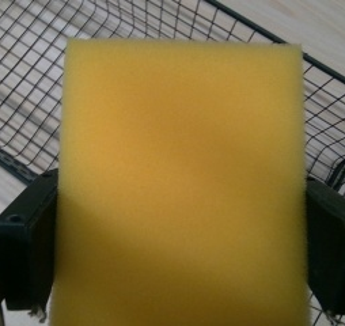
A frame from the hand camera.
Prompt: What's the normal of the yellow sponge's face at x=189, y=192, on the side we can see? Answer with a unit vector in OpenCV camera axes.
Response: x=0.12, y=-0.05, z=-0.99

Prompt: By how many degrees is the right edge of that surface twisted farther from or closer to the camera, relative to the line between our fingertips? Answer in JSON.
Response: {"direction": "farther", "degrees": 1}

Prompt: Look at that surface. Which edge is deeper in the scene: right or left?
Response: right

